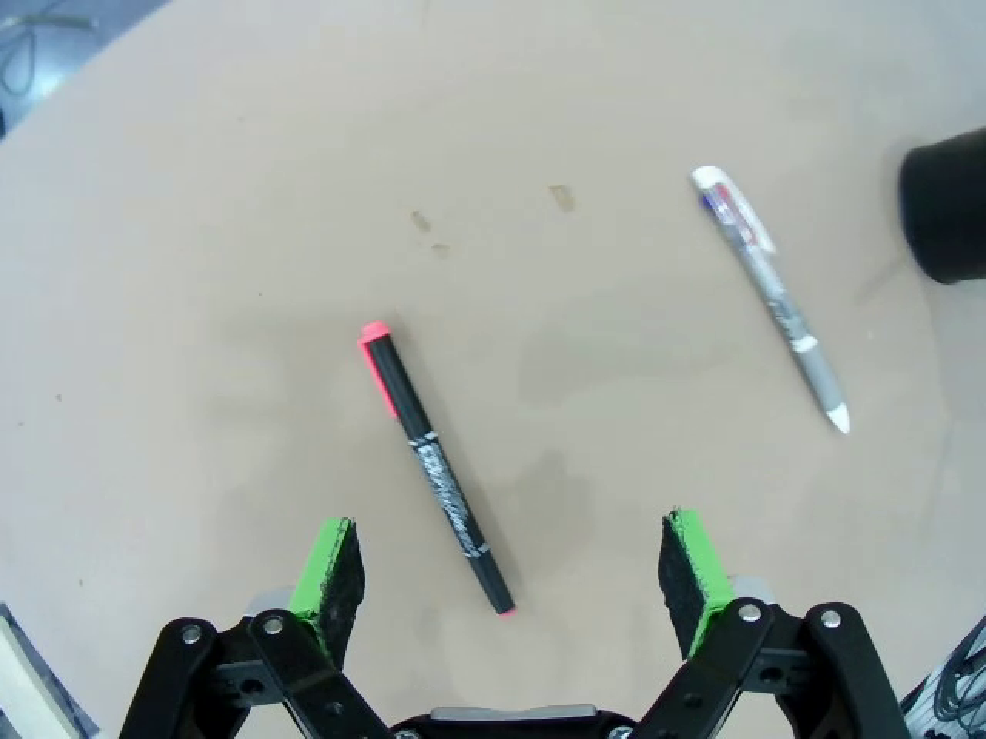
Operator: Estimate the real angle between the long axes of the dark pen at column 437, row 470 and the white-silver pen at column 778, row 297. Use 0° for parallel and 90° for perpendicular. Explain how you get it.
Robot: Ends: upper column 368, row 324; lower column 510, row 613
Axis, lower to upper (right, down, forward): [-0.41, -0.91, -0.08]
Other ends: upper column 700, row 168; lower column 844, row 434
Other axis, lower to upper: [-0.56, -0.82, -0.08]
Result: 10 degrees
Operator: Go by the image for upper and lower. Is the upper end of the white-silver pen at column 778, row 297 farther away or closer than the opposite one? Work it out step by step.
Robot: Ends: upper column 700, row 168; lower column 844, row 434
Axis, lower to upper (right, down, forward): [-0.56, -0.82, -0.08]
Result: closer
